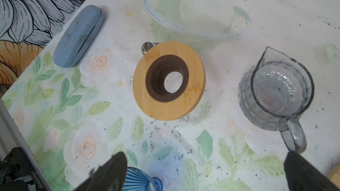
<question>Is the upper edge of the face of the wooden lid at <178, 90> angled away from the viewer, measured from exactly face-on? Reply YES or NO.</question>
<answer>YES</answer>
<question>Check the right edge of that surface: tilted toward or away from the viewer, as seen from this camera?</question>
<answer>toward the viewer</answer>
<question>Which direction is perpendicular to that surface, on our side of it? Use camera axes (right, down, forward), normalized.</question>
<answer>x=-0.39, y=-0.14, z=-0.91</answer>
